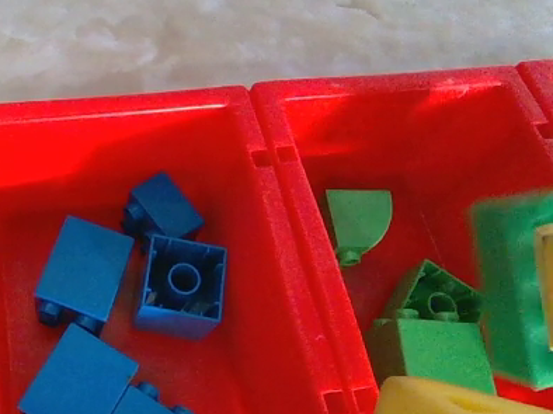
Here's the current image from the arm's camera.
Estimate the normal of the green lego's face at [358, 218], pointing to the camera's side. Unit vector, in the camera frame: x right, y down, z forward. x=0.33, y=-0.42, z=-0.84
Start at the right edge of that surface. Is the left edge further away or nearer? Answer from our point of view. nearer
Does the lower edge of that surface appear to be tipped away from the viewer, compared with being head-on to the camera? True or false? false
